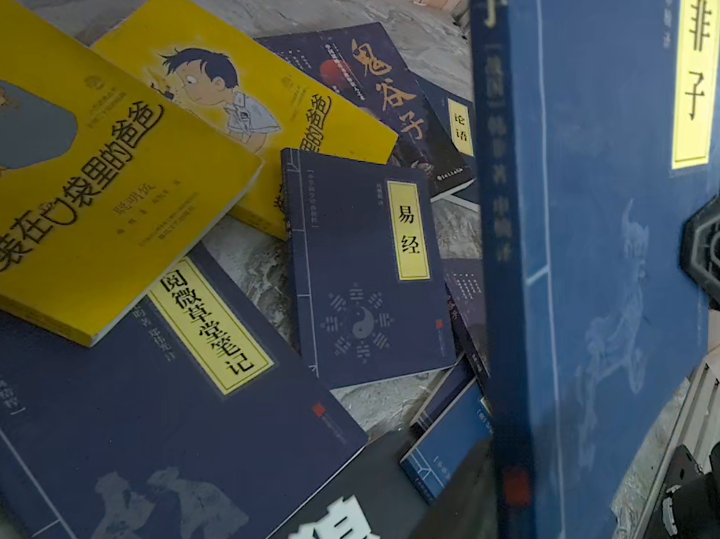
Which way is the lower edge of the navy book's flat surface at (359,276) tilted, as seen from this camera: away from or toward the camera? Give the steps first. Normal (right, down, forward): x=0.48, y=-0.32, z=-0.82
Result: toward
